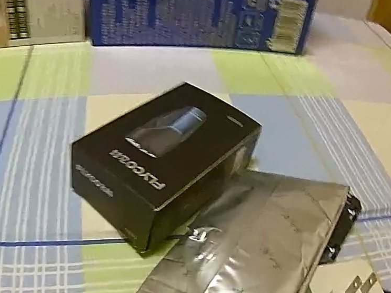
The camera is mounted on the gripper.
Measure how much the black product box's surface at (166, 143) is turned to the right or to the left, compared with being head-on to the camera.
right by 11°
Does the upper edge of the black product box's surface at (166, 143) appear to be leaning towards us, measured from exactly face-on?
no
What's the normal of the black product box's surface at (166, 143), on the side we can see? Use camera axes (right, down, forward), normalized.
[0.18, -0.74, -0.65]
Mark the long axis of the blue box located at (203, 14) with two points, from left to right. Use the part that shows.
(89, 13) and (315, 26)
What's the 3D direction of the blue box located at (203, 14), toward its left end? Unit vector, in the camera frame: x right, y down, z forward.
[-0.97, 0.02, -0.24]
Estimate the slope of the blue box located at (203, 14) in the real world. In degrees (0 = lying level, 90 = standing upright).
0°
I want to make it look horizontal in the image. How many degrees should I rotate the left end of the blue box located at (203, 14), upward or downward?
turn it down by 3°
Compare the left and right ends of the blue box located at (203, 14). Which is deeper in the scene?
right
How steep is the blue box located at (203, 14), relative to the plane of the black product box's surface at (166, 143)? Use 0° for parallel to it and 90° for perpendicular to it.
2°
